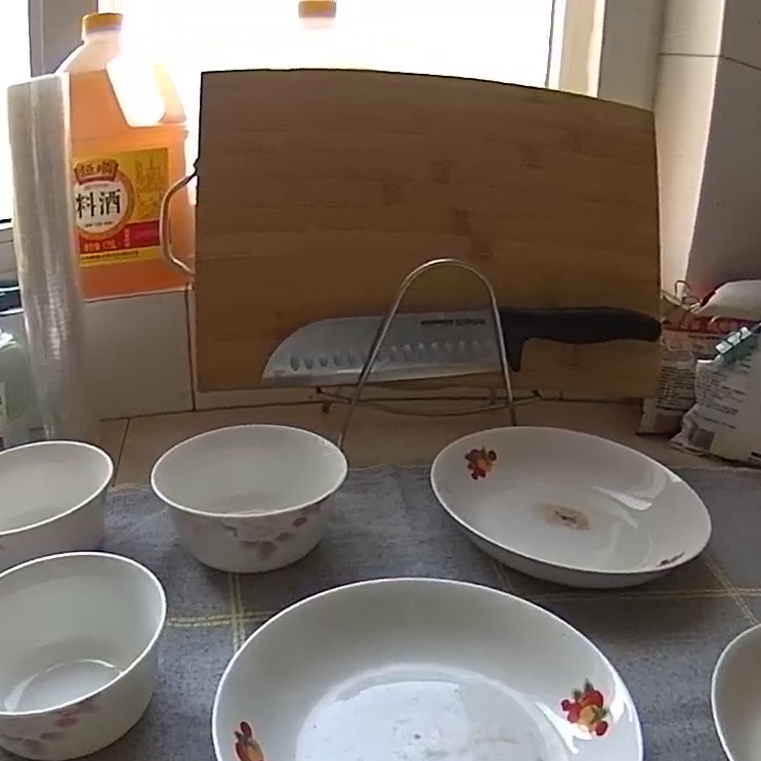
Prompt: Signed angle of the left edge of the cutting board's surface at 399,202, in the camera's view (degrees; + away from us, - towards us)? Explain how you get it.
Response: Normal (right, down, forward): [0.17, -0.02, -0.99]
Result: -11

